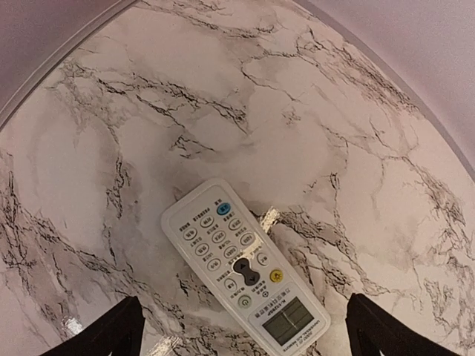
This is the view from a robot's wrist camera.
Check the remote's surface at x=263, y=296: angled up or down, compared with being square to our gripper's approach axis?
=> Up.
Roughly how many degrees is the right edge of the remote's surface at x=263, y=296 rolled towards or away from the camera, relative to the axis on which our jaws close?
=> 11 degrees away from the camera.
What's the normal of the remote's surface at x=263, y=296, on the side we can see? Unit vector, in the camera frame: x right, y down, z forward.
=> [0.15, -0.20, -0.97]
